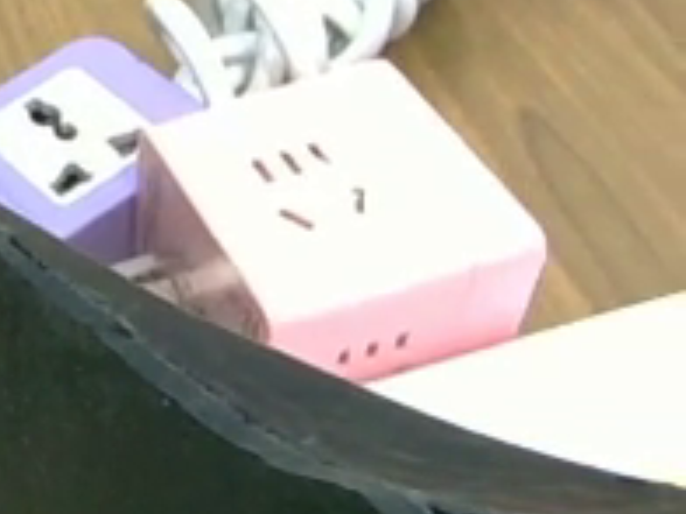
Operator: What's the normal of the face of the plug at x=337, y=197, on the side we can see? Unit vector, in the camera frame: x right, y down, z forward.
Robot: (0.12, -0.58, -0.80)
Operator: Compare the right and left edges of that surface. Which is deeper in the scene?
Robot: The right edge.
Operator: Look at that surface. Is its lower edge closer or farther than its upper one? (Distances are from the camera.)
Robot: Closer.
